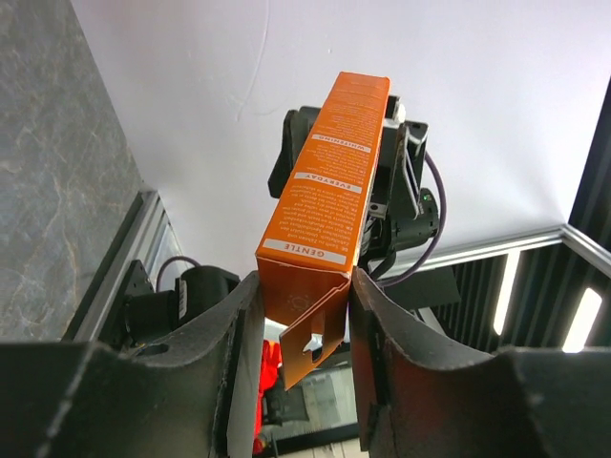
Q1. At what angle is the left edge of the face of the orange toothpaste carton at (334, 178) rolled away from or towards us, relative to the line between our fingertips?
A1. 6° towards

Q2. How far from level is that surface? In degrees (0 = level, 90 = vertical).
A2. 81°

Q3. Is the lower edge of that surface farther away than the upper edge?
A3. no

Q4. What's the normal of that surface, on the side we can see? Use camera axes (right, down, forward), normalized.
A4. [0.09, -0.69, -0.72]

